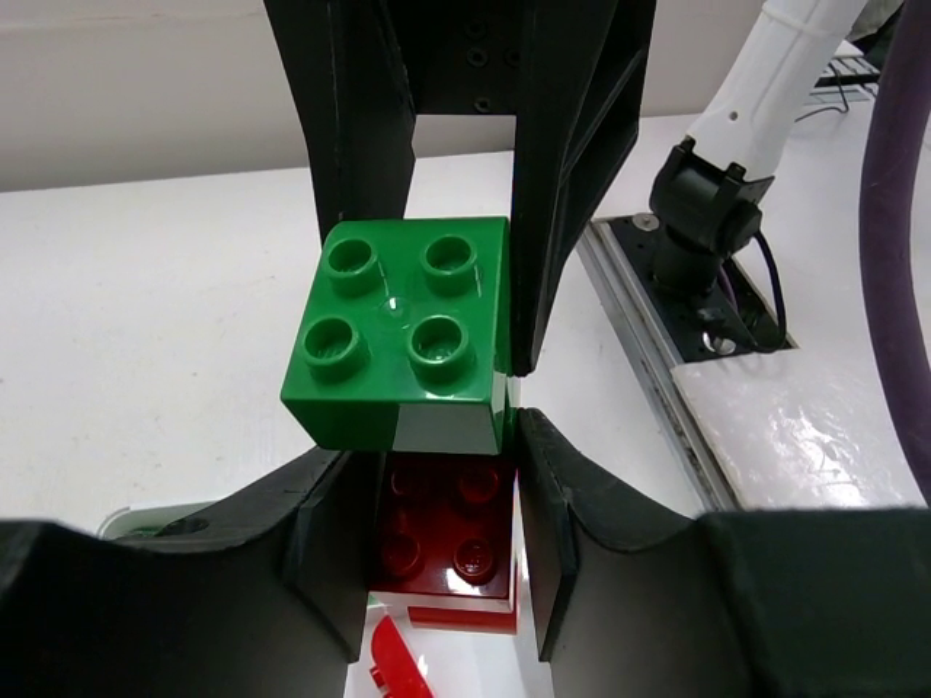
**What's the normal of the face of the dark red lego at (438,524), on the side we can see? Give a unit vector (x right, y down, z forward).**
[-0.08, -0.47, -0.88]

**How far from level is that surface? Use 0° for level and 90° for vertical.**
13°

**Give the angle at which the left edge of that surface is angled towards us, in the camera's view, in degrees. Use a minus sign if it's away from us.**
-7

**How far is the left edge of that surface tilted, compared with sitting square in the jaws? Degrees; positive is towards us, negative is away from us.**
-4

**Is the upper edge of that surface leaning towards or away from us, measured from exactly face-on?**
away

